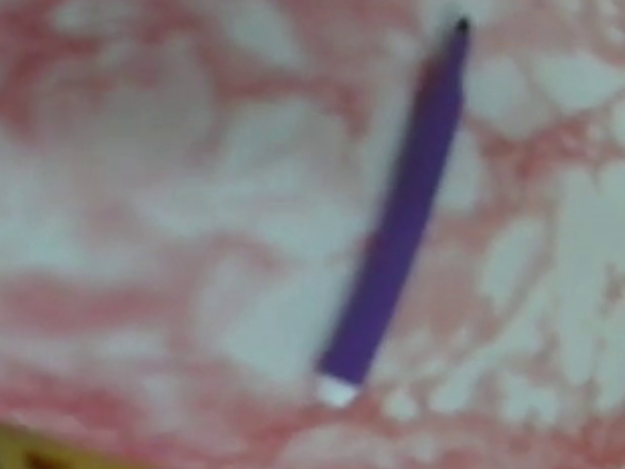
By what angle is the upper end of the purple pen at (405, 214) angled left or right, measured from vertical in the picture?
19 degrees right
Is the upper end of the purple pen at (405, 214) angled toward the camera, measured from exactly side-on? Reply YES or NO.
NO
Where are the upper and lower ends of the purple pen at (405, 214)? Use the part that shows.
(458, 17) and (328, 403)
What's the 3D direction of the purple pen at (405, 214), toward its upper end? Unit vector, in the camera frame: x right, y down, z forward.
x=0.37, y=-0.90, z=0.23
